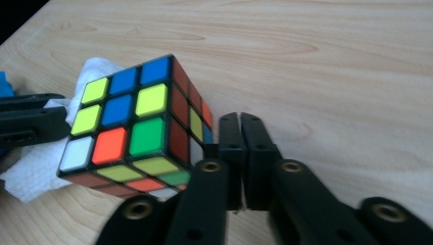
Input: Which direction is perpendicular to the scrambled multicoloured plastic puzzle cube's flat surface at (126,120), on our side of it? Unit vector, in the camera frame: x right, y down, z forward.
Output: x=-0.30, y=-0.51, z=-0.81
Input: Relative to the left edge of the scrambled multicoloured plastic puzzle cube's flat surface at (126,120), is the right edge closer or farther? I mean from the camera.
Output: closer
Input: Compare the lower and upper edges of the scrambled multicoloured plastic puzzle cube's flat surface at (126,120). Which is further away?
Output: the upper edge
